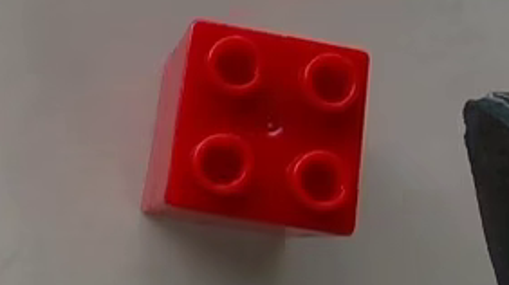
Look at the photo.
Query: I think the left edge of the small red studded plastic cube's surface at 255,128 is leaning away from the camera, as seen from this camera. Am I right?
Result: No
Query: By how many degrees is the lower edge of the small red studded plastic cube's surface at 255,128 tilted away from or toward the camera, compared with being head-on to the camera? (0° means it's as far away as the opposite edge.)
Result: Toward by 6°
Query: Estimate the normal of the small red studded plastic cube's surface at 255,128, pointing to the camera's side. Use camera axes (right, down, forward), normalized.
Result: x=0.18, y=-0.09, z=-0.98
